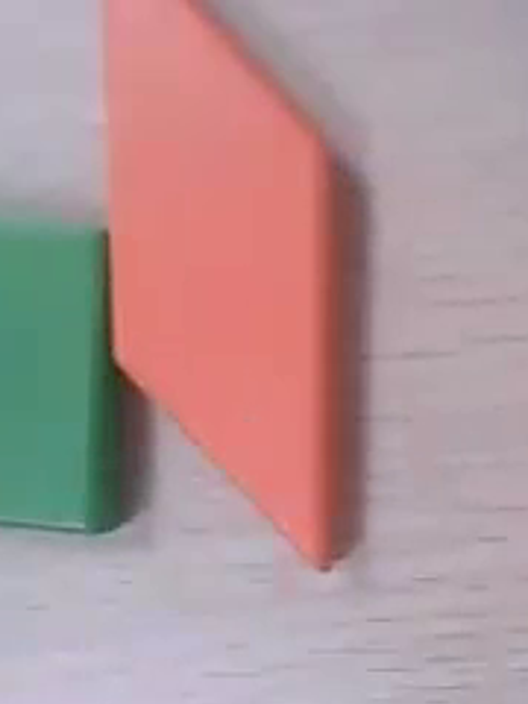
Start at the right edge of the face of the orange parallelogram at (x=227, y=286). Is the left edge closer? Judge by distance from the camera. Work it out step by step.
Normal (right, down, forward): x=-0.32, y=0.01, z=-0.95
Result: no
